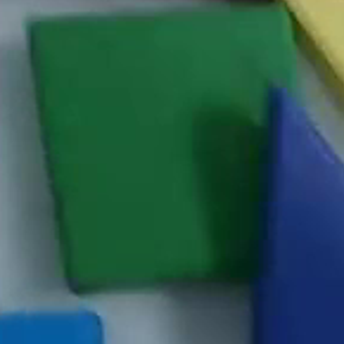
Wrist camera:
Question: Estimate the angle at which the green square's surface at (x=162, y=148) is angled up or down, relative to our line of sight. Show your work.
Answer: Normal (right, down, forward): x=-0.02, y=-0.23, z=-0.97
Result: up by 15°

